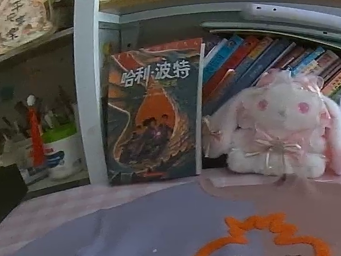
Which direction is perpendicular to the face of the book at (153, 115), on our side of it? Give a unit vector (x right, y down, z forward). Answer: (-0.38, -0.03, -0.92)
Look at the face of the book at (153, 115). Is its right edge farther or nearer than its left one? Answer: nearer
